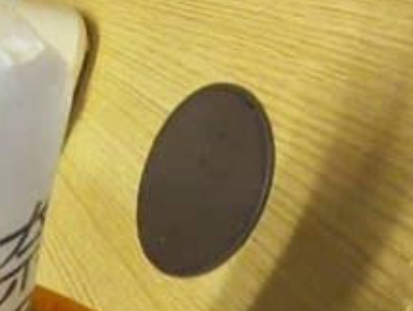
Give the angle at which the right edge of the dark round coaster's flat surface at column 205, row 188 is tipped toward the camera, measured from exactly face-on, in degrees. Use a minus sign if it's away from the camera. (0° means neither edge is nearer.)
50

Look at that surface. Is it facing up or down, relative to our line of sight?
up

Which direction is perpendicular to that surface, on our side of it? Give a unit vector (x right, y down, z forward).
x=-0.75, y=-0.22, z=-0.62

